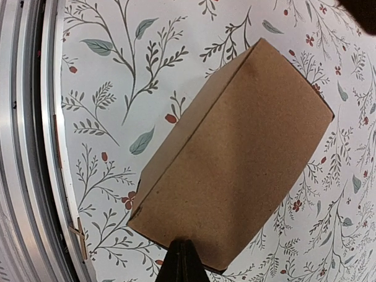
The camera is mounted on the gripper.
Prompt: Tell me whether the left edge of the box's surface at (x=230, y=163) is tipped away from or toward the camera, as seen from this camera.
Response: Toward

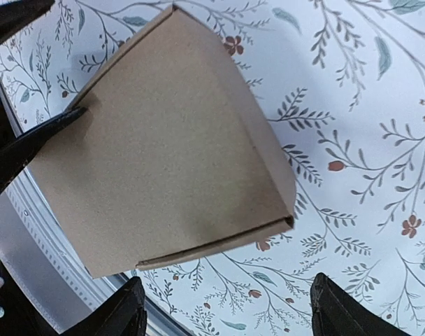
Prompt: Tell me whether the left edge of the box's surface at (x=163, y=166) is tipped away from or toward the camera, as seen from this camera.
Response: Away

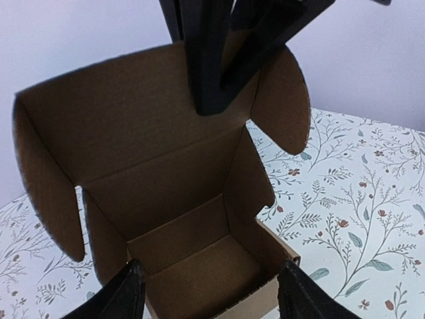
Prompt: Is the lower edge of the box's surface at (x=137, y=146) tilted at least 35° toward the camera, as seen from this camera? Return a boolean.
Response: False

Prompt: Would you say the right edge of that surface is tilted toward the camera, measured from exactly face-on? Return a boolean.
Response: False

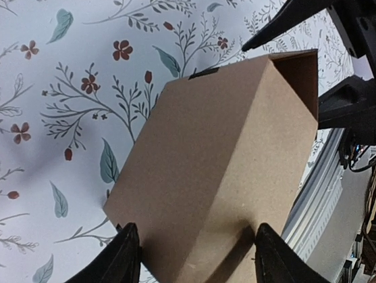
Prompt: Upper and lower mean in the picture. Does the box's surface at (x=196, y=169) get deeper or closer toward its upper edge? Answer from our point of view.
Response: Deeper

